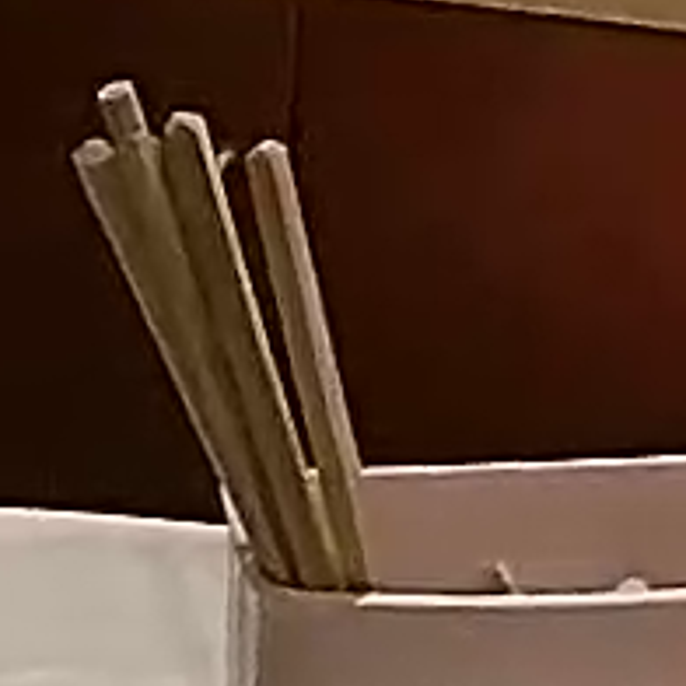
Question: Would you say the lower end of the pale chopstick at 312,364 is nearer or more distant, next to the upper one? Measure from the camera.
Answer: More distant.

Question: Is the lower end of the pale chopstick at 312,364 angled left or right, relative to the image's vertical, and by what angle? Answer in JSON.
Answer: {"direction": "right", "degrees": 12}

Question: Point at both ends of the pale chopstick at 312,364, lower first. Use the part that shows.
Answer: 360,587 and 263,141

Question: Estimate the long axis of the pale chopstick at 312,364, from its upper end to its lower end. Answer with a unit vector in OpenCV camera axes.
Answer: (0.15, 0.72, 0.68)

